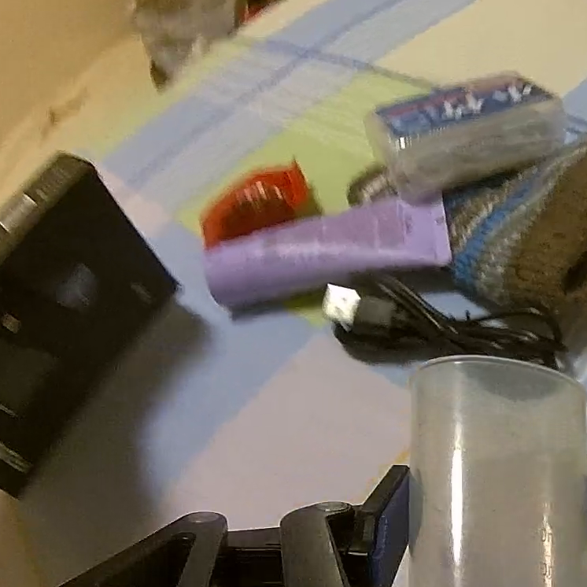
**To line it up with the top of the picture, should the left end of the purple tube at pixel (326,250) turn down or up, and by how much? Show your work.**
Ends: left (207,281); right (447,223)
Result: Turn it 14 deg up.

